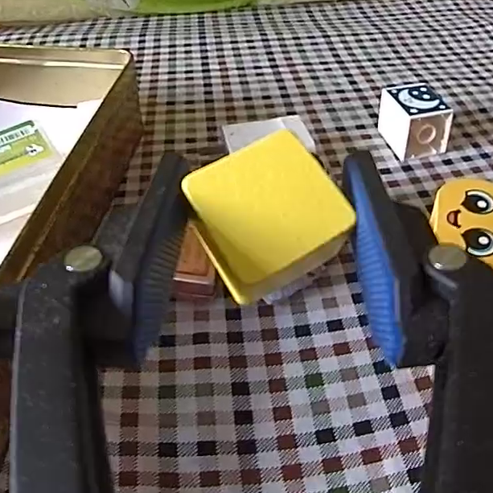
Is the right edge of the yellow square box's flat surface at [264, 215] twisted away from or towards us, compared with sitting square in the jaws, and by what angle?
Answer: 1 deg towards us
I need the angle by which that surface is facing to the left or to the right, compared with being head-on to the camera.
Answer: 1 deg to the left
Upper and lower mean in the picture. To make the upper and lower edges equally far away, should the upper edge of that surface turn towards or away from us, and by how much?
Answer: turn it 20 deg towards us
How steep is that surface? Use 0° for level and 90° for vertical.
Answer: 26 deg
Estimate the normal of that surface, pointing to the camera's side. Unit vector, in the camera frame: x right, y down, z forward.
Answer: (-0.04, -0.28, -0.96)
